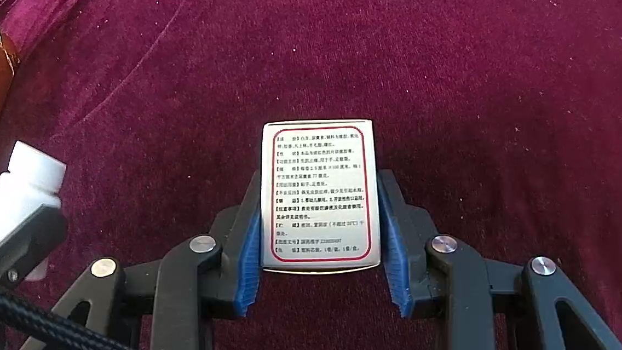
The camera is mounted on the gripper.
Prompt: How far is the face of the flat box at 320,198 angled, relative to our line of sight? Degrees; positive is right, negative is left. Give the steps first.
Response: Normal (right, down, forward): (-0.10, -0.20, -0.97)
Result: -4

